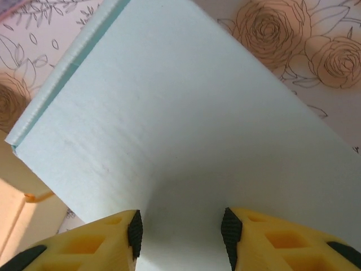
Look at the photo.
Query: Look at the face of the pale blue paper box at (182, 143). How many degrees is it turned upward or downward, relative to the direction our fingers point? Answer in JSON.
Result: {"direction": "up", "degrees": 19}
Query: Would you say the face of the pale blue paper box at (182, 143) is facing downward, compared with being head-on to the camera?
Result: yes
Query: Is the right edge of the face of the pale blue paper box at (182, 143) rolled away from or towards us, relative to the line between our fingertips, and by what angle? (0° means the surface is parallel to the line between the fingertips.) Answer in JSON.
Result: {"direction": "towards", "degrees": 8}
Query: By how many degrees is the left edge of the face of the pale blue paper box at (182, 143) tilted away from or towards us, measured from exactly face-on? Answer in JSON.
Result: {"direction": "away", "degrees": 8}
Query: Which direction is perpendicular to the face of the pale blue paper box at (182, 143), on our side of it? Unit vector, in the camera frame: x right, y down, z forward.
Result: (-0.14, 0.10, -0.98)
